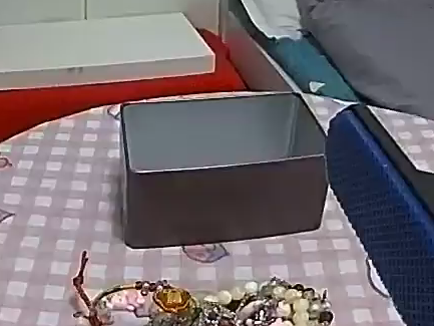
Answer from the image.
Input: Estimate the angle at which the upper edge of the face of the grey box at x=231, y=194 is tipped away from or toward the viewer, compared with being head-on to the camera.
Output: 38° toward
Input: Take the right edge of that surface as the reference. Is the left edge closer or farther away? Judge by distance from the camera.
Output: closer
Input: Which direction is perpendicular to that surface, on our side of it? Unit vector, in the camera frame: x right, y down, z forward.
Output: (0.20, 0.55, -0.81)
